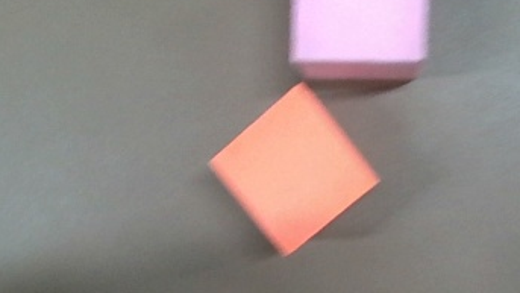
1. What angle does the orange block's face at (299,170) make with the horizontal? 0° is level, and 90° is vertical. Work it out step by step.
Normal (right, down, forward): (-0.22, -0.02, -0.98)
Up: (-0.20, -0.04, -0.98)
Result: 1°
